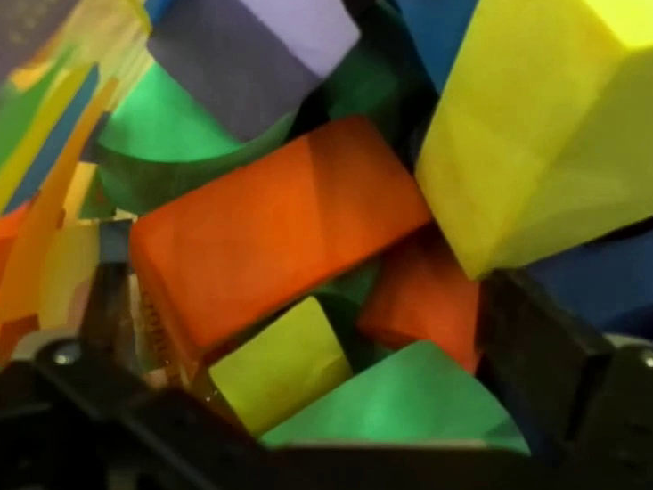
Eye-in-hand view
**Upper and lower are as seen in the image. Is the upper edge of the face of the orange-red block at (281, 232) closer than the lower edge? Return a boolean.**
False

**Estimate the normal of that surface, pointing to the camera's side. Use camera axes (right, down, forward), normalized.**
x=0.16, y=-0.28, z=-0.95

